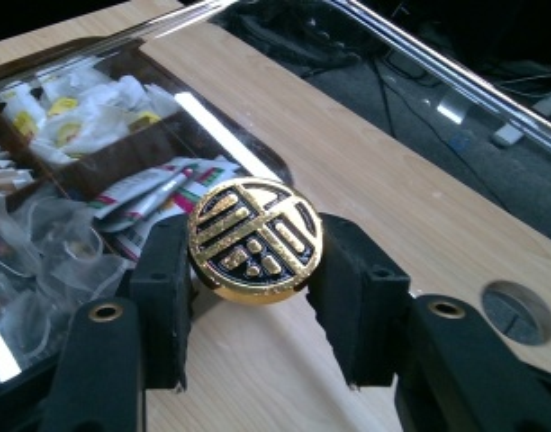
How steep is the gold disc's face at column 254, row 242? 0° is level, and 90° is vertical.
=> 10 degrees
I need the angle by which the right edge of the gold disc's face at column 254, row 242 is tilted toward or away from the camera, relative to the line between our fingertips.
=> toward by 8 degrees
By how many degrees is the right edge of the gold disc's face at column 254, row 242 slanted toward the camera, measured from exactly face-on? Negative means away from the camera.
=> 3
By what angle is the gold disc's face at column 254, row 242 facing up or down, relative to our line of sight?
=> up by 32 degrees
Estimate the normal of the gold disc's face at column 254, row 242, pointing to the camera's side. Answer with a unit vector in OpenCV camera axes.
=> x=-0.01, y=-0.58, z=-0.81
